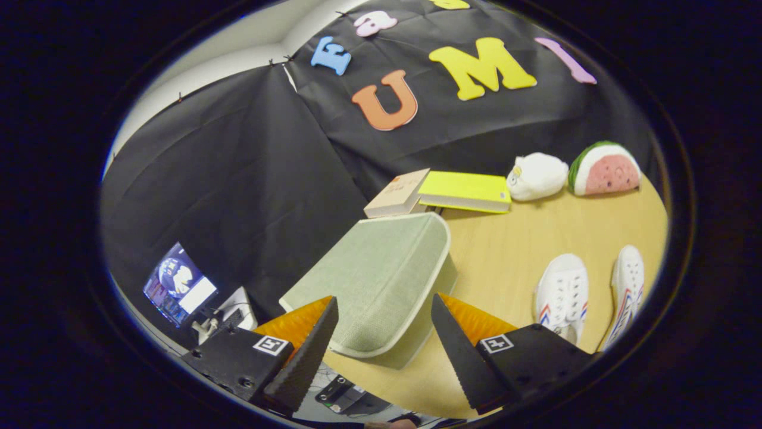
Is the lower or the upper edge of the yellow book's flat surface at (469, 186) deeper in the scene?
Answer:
upper
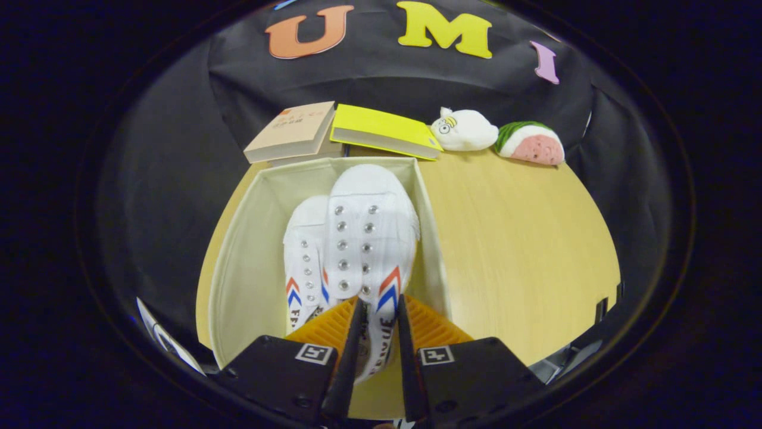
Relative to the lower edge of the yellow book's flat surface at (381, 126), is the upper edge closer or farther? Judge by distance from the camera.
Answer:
farther
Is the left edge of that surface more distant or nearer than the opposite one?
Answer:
nearer
